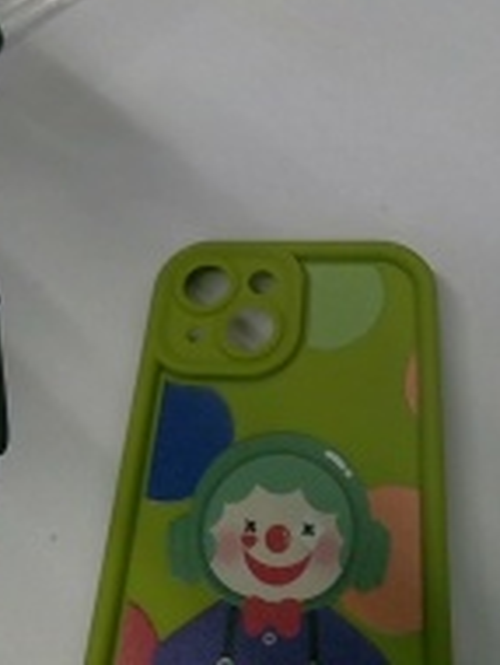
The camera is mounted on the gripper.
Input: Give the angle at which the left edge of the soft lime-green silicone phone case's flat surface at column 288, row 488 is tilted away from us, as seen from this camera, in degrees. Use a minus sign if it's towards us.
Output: 7
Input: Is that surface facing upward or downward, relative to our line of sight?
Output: Up
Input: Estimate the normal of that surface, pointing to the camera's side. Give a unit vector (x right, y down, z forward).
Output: [-0.15, -0.45, -0.88]
